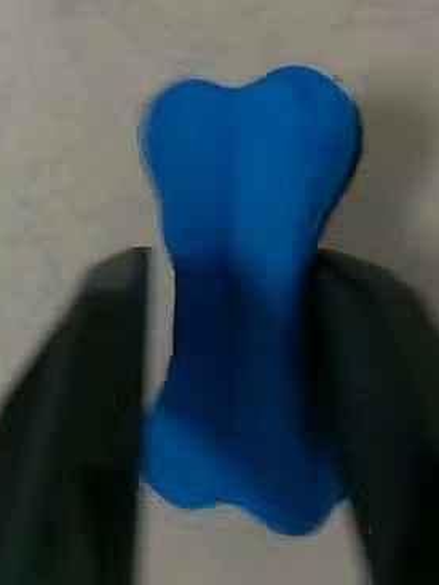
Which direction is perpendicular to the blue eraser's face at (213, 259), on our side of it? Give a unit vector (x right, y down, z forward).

x=-0.24, y=-0.02, z=-0.97

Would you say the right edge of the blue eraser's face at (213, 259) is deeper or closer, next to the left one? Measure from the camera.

Closer.

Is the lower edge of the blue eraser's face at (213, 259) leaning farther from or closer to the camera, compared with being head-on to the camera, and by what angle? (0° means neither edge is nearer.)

4 degrees closer.

